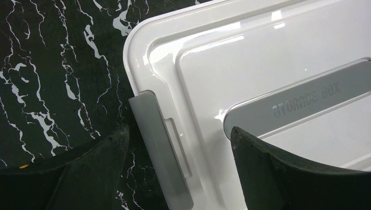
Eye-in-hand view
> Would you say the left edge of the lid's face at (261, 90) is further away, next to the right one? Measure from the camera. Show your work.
Normal (right, down, forward): [0.18, -0.01, -0.98]
Result: no
